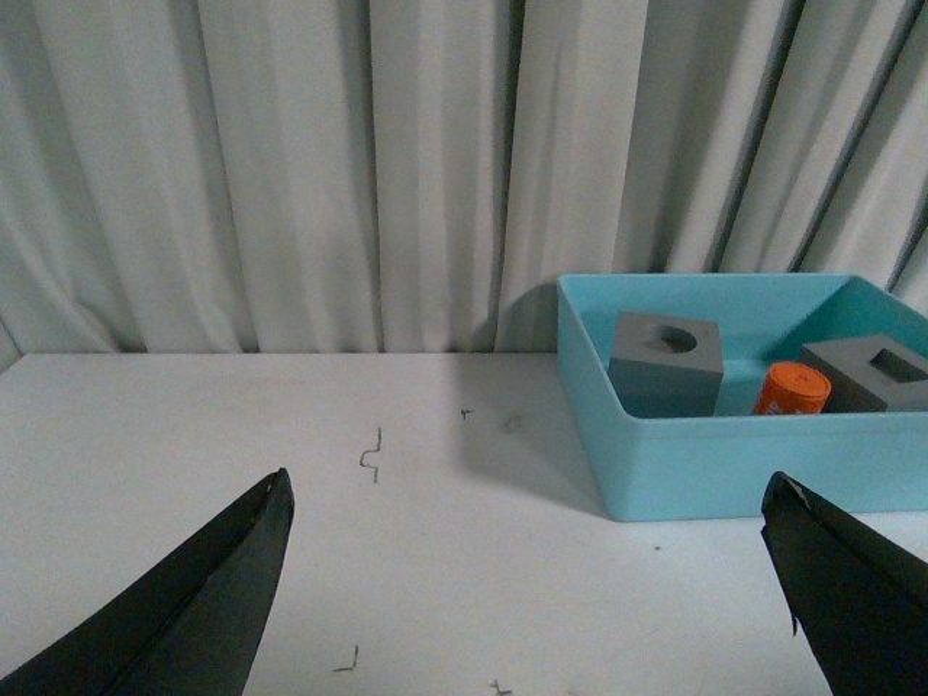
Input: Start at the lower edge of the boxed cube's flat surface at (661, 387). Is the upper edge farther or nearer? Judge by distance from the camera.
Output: Nearer.
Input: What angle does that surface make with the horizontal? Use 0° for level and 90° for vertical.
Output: 86 deg.
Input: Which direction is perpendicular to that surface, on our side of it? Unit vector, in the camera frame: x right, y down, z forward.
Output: [-0.32, 0.43, -0.84]
